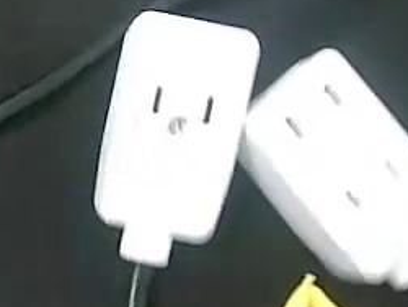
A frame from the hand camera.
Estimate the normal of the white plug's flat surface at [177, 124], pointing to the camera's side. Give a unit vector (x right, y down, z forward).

x=0.21, y=-0.05, z=-0.98

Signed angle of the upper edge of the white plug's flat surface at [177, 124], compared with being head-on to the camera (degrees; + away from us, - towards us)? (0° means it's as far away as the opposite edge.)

5

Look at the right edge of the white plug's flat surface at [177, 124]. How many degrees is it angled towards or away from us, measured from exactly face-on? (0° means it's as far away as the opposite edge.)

away by 10 degrees

